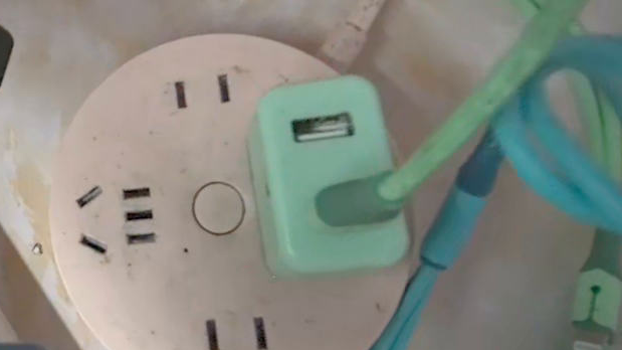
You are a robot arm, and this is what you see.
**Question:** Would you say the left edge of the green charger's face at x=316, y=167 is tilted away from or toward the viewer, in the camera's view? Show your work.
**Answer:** Normal (right, down, forward): [0.15, -0.18, -0.97]
Result: toward

